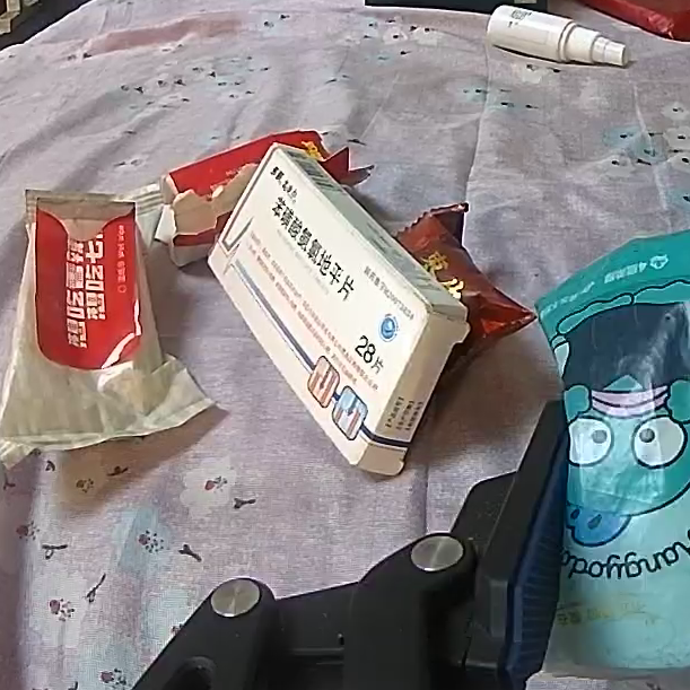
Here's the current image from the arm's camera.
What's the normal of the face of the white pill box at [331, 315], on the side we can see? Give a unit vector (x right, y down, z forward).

[-0.75, -0.14, -0.64]

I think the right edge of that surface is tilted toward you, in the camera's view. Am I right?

yes

